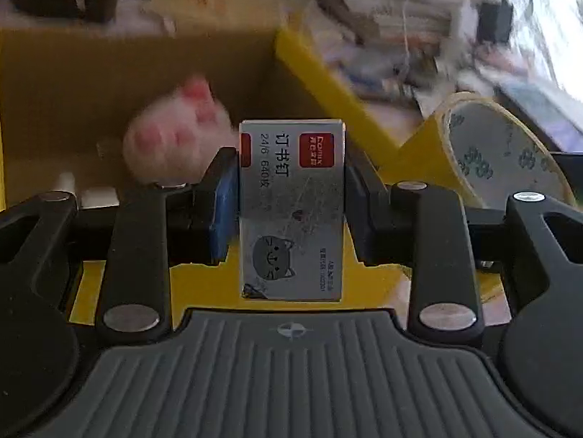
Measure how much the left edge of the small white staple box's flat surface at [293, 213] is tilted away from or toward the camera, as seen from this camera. 2° away
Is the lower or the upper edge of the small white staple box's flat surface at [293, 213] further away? lower
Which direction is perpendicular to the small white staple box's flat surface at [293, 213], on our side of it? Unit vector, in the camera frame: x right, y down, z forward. (-0.03, 0.30, -0.95)
